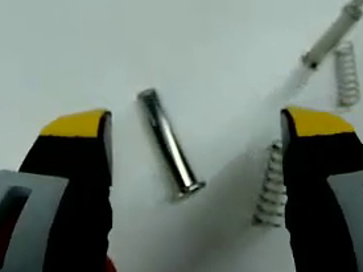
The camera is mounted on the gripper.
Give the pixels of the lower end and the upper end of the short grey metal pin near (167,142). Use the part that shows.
(192,193) and (145,89)

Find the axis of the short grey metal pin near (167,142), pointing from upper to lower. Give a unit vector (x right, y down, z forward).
x=0.39, y=0.91, z=-0.16

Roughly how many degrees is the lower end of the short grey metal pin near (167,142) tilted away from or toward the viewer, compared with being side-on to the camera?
Toward the viewer by 9°

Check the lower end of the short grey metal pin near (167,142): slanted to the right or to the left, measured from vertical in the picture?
To the right

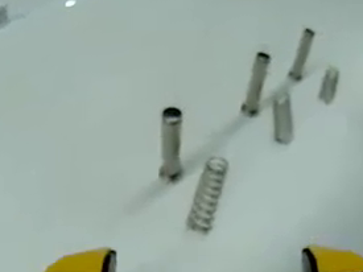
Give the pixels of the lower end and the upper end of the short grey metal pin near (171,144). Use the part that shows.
(171,180) and (171,107)

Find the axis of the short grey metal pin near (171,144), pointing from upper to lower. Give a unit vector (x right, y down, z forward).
x=-0.03, y=0.68, z=0.73

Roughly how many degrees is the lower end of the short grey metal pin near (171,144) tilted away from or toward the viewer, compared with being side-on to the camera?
Away from the viewer by 50°

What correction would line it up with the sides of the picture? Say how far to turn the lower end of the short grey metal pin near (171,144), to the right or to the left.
0°

